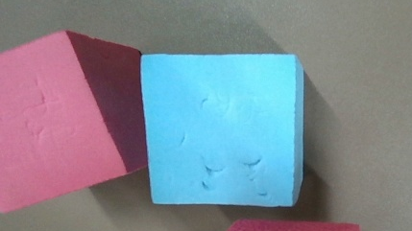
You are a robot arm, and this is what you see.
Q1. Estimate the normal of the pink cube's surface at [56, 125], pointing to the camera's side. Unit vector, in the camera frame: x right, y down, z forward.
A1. x=-0.28, y=0.04, z=-0.96

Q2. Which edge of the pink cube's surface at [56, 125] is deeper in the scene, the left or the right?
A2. left

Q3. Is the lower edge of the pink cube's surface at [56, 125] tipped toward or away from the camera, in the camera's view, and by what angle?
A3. 6 degrees away

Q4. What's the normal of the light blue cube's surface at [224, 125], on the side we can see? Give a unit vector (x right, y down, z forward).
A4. x=-0.29, y=0.03, z=-0.96

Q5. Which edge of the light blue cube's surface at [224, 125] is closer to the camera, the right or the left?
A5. right

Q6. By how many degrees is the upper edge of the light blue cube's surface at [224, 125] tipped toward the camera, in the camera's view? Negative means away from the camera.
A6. 3

